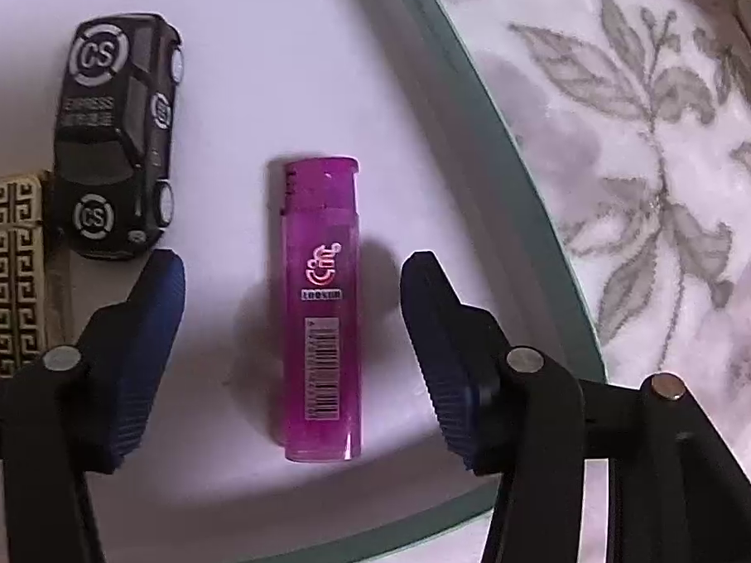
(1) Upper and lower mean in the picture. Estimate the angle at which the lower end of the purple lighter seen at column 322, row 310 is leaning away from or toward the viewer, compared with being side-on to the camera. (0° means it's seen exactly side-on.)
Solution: 0°
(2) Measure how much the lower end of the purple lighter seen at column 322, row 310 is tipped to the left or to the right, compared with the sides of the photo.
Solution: 1° to the right
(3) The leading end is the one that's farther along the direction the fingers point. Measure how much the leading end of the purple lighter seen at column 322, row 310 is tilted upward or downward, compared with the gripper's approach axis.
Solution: 55° upward
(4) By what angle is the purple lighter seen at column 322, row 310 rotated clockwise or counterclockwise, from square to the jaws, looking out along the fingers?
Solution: 1° counterclockwise
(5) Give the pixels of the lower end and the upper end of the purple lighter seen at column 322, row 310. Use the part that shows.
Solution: column 324, row 461 and column 318, row 158
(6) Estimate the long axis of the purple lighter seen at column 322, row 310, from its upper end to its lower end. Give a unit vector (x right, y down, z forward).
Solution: x=0.05, y=1.00, z=-0.05
